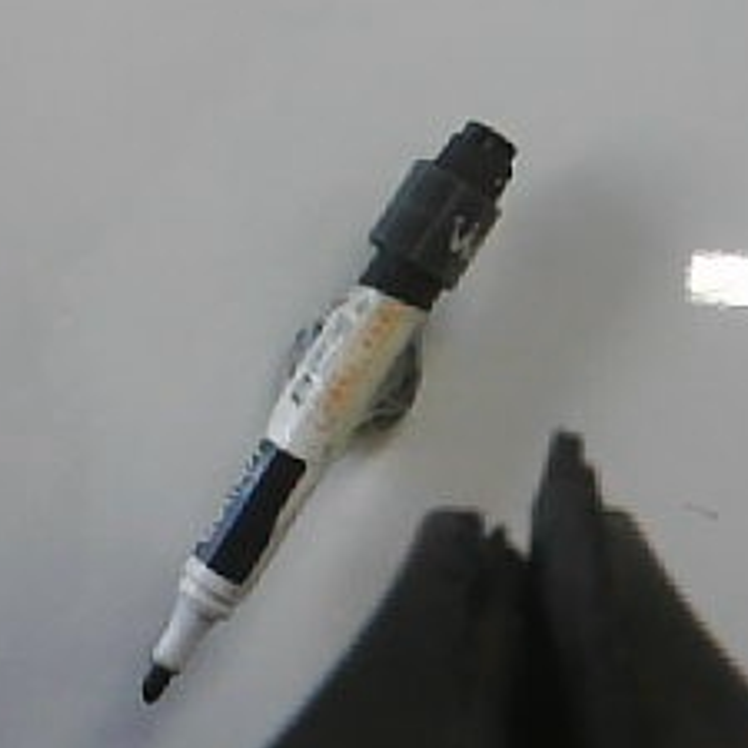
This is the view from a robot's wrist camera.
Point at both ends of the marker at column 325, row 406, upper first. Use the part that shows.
column 494, row 131 and column 144, row 699

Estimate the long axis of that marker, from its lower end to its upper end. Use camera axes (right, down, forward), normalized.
[0.52, -0.85, -0.05]

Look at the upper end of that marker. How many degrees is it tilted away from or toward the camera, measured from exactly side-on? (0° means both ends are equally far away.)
5° toward the camera.

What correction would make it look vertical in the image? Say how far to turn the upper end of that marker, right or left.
Turn it 32° left.

